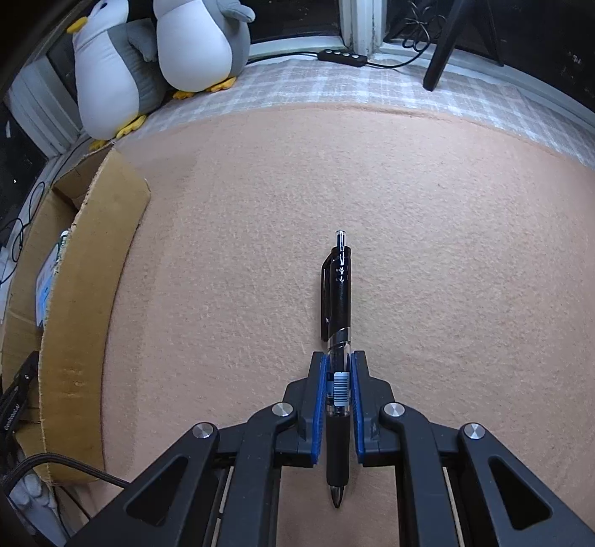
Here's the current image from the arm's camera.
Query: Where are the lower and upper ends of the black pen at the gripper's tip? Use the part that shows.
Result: (339, 508) and (336, 230)
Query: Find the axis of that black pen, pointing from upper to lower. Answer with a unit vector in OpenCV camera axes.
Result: [-0.05, 0.91, -0.41]
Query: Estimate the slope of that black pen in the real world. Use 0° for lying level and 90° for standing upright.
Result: 2°
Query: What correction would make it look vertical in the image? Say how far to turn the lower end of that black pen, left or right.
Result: turn it left by 1°
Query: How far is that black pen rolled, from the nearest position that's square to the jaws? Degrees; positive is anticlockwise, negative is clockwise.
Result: 1
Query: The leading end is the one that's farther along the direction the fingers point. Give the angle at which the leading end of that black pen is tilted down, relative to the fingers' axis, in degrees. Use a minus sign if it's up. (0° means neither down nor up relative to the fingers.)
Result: -55
